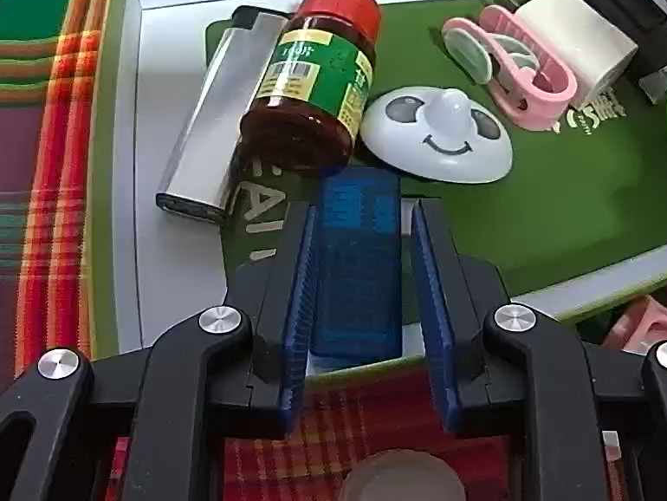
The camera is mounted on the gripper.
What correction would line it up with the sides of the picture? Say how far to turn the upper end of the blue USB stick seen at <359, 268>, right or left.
0°
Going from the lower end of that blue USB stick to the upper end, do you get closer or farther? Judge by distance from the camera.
farther
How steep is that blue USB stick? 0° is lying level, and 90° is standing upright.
1°
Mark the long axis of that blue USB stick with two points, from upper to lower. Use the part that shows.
<358, 165> and <359, 371>
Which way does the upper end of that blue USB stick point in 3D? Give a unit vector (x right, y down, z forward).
[0.02, -0.94, 0.34]
